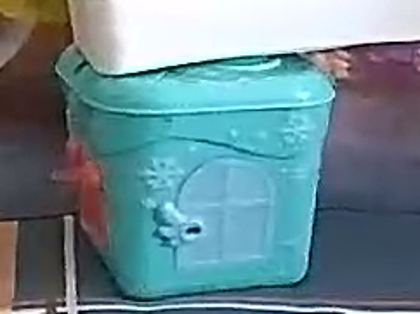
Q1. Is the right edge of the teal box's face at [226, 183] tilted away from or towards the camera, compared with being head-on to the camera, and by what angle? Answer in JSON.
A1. {"direction": "away", "degrees": 21}

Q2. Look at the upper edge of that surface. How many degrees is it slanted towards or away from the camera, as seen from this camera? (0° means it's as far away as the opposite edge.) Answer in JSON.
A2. {"direction": "towards", "degrees": 27}

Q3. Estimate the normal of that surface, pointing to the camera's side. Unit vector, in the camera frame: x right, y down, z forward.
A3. (0.32, 0.40, -0.86)

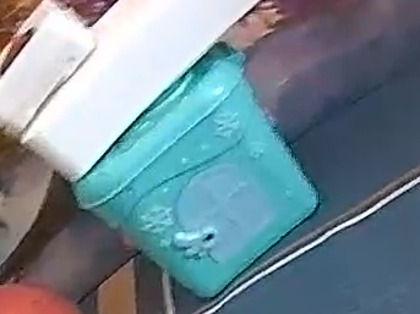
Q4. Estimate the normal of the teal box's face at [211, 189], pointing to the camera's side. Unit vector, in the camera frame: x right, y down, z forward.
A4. (0.29, 0.37, -0.88)

